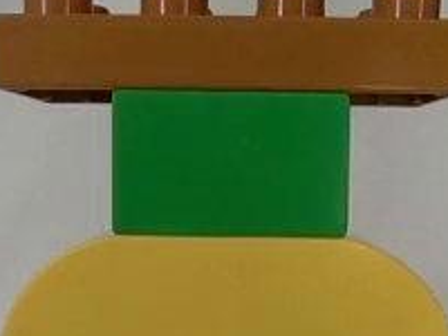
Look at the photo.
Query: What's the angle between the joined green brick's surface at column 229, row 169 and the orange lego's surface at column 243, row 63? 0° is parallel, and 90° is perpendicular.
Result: 3°
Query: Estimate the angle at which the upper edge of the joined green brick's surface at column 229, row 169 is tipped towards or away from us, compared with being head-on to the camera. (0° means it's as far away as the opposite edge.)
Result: 4° away
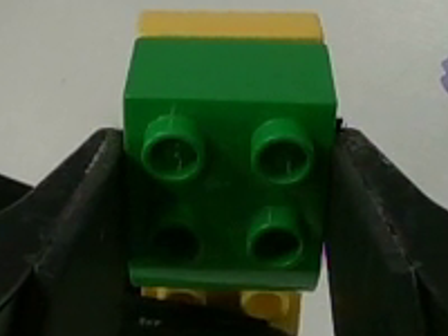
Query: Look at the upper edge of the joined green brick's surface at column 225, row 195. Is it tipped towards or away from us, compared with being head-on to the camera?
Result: towards
